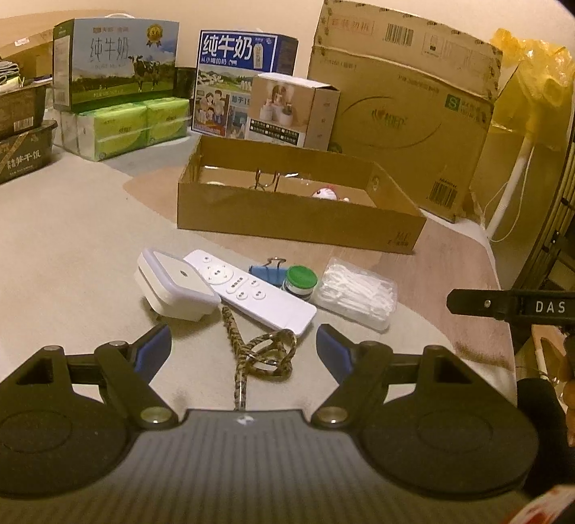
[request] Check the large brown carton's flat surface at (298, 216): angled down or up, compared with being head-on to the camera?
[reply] Down.
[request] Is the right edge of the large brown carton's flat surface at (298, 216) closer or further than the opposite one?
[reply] Further.
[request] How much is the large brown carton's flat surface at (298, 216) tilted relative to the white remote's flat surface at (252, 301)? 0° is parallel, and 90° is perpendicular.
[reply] 89°.
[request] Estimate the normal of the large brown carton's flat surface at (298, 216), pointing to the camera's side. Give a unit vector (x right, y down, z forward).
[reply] (0.11, 0.65, -0.75)
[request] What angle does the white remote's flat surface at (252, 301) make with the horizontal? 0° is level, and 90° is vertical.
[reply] 8°.
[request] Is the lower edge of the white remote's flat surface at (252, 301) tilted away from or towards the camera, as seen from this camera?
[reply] Towards.
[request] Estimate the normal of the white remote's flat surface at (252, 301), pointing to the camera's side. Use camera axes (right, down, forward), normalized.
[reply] (0.09, -0.75, -0.66)
